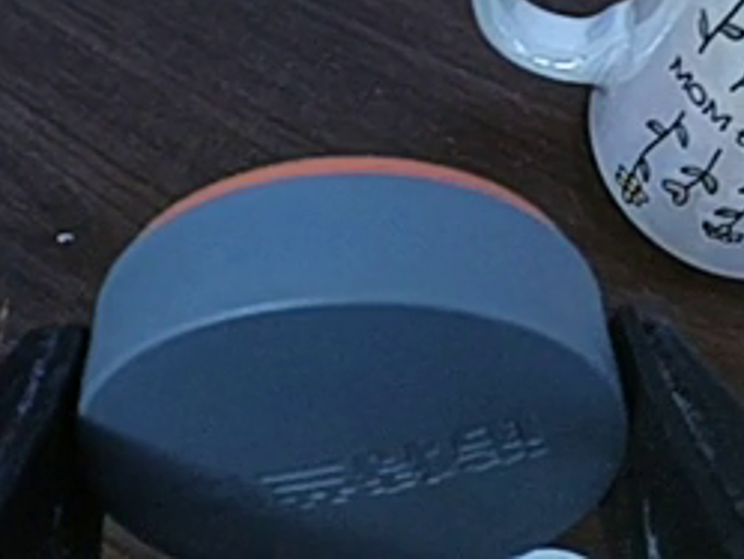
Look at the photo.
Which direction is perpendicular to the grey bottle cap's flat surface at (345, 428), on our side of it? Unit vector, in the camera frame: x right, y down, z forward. [0.05, 0.65, -0.76]
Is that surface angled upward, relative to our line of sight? no
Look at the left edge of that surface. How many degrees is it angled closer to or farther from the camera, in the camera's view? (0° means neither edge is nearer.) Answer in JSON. {"direction": "closer", "degrees": 3}
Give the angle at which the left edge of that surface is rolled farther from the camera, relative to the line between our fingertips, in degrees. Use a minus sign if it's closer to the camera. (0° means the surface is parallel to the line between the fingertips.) -2
